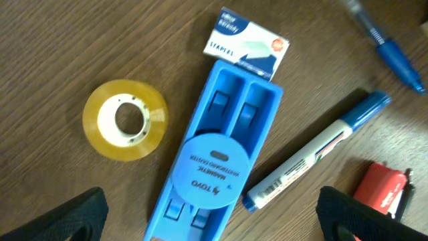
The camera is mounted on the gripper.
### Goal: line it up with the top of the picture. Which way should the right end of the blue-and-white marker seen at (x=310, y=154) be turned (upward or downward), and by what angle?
turn it downward by 39°

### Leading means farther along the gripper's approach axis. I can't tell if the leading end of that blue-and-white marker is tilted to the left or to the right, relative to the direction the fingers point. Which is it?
to the right

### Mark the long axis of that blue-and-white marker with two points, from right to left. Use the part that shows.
(x=385, y=93) and (x=245, y=206)

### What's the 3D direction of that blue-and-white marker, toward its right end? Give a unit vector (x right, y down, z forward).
x=0.78, y=-0.63, z=-0.02

